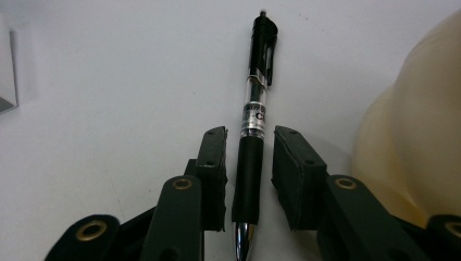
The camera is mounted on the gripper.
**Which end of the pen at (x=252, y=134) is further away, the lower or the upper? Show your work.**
Ends: upper (x=265, y=10); lower (x=239, y=260)
Axis, lower to upper (right, down, forward): (0.14, -0.89, 0.43)
Result: Upper.

